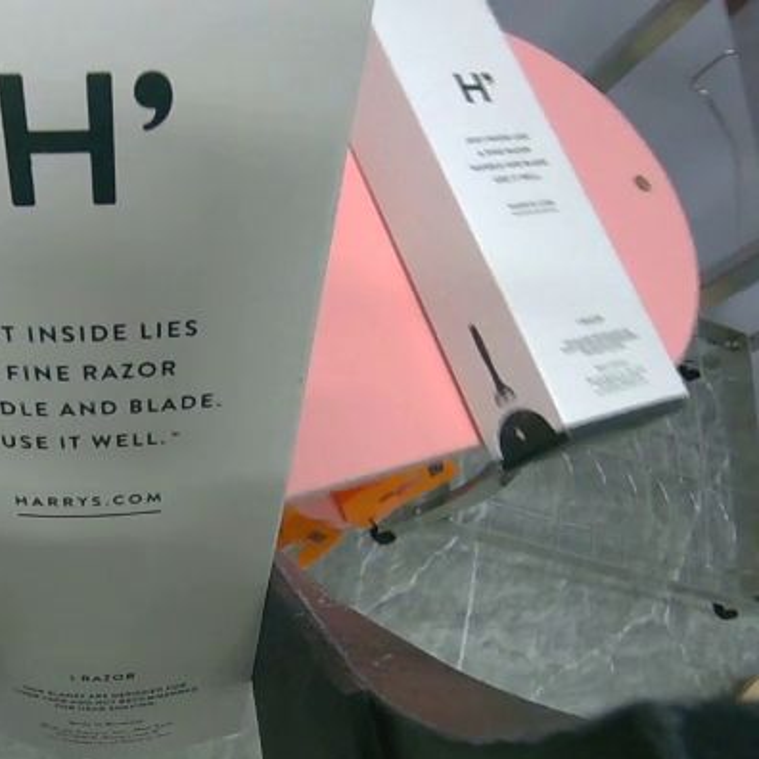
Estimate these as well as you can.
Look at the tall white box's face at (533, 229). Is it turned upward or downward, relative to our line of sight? Up.
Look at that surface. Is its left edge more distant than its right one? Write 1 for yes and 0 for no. 0
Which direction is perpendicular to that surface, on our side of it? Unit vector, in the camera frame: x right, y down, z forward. [0.51, -0.41, -0.76]
